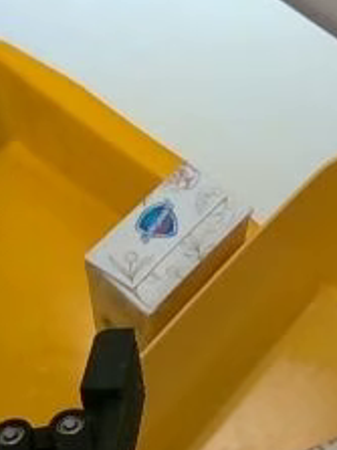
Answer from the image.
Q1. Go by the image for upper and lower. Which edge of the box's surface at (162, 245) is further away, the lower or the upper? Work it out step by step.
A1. Normal (right, down, forward): x=-0.02, y=-0.48, z=-0.88
Result: upper

